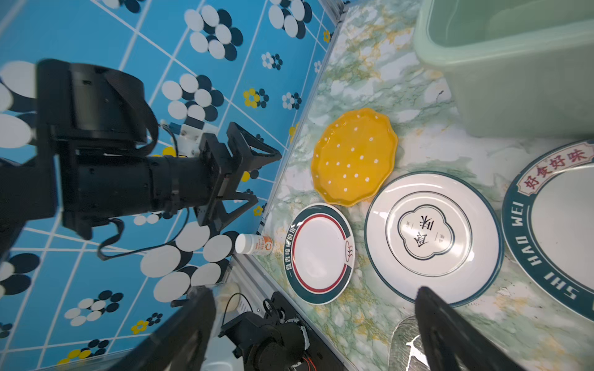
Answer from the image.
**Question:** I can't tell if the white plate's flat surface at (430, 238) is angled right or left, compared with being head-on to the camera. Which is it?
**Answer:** Left

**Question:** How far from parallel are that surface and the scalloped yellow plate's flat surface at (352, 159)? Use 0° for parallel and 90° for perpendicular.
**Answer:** 3 deg

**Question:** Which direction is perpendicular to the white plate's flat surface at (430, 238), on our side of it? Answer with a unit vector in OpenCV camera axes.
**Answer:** (-0.72, -0.21, -0.66)

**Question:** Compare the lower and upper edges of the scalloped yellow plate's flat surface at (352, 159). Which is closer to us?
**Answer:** Lower

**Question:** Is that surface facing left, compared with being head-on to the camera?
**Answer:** Yes

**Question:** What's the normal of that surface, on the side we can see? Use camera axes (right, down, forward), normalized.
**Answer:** (-0.69, -0.26, -0.68)

